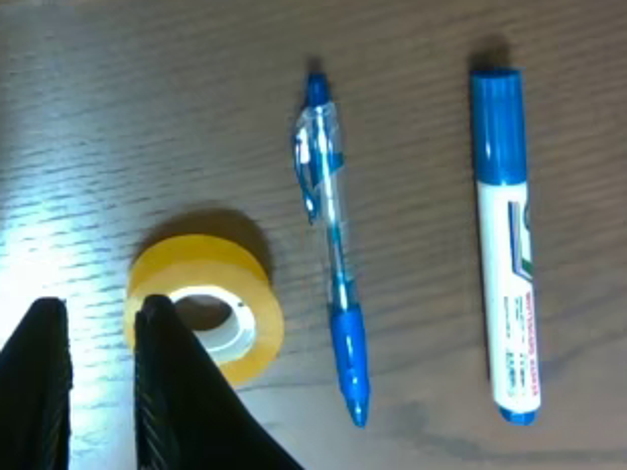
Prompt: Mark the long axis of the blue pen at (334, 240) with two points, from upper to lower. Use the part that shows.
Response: (307, 74) and (363, 426)

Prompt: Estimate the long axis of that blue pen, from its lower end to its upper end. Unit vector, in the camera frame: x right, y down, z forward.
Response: x=-0.12, y=-0.88, z=-0.46

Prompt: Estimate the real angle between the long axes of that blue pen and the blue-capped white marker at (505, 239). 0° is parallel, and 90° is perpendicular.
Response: 1 degree

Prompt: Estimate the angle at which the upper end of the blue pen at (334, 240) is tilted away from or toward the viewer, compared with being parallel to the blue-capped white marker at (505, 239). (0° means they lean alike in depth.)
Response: 0 degrees

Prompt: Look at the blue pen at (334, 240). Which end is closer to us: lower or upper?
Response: The upper end

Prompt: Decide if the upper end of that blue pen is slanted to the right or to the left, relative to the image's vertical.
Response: To the left

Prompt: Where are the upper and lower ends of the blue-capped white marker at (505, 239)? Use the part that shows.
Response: (491, 70) and (519, 425)

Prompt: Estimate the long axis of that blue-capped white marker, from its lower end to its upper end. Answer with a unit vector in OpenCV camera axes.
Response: x=-0.11, y=-0.88, z=-0.46

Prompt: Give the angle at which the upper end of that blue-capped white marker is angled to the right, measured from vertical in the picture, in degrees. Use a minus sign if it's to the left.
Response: -5

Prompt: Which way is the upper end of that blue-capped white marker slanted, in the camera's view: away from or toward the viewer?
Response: Toward the viewer

